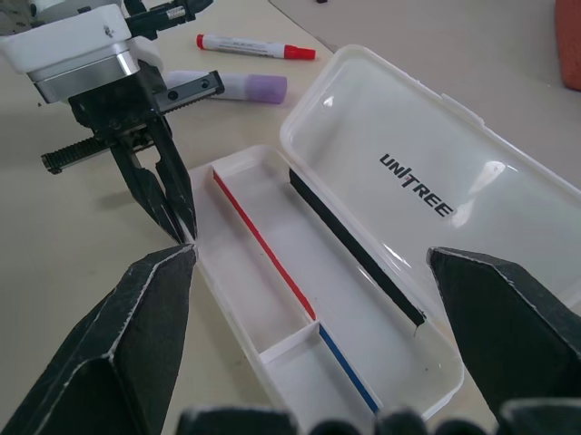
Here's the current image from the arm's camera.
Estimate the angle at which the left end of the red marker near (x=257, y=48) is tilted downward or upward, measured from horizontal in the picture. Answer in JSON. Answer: {"direction": "up", "degrees": 7}
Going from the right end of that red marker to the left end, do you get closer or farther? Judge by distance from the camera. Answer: farther
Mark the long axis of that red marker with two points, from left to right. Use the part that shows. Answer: (x=197, y=41) and (x=315, y=55)
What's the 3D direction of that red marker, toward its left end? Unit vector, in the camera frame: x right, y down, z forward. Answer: (-0.98, -0.17, 0.10)
